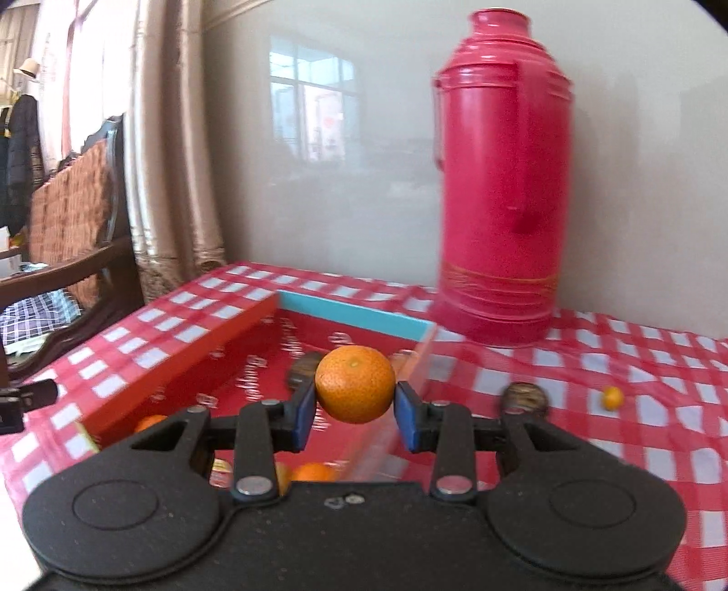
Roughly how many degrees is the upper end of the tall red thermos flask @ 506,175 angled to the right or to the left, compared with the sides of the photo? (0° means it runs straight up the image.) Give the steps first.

Ends: upper 496,8; lower 488,345
Result: To the right by 1°

